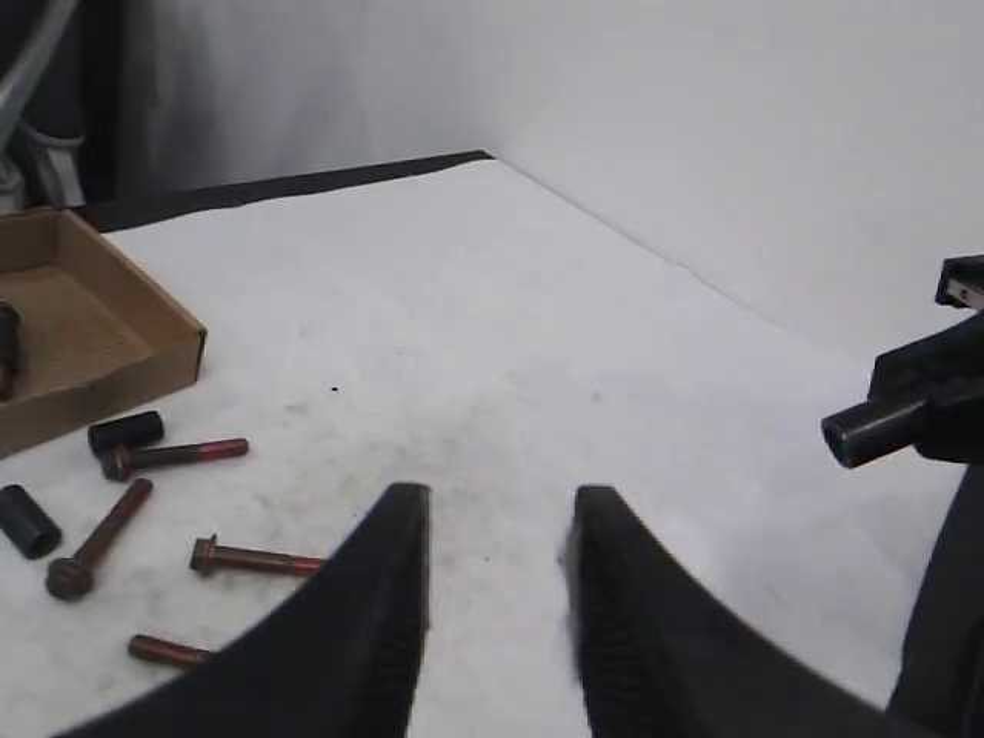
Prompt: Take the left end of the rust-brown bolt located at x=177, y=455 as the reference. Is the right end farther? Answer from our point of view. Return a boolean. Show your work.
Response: Ends: right x=248, y=445; left x=101, y=465
Axis, left to right (right, down, forward): [0.78, -0.07, 0.63]
Result: true

